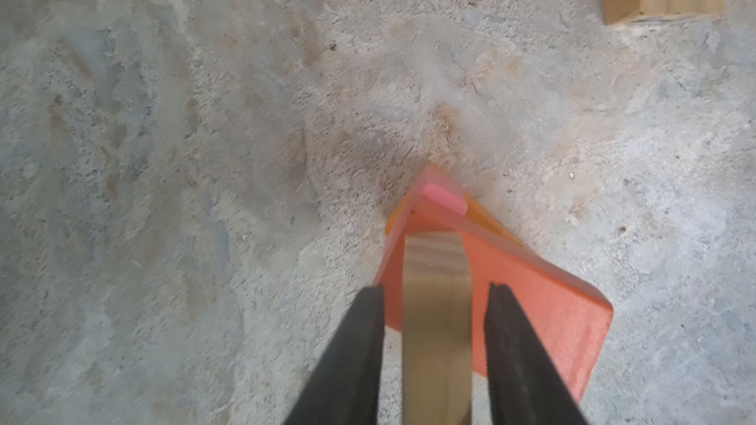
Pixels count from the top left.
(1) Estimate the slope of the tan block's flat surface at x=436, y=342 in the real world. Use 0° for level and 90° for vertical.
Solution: 3 degrees
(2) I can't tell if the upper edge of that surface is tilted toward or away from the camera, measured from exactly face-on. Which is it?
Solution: Toward the camera
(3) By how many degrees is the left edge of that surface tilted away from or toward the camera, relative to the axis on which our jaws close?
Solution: 3 degrees toward the camera
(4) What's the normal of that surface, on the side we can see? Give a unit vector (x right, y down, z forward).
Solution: (-0.06, 0.21, -0.98)
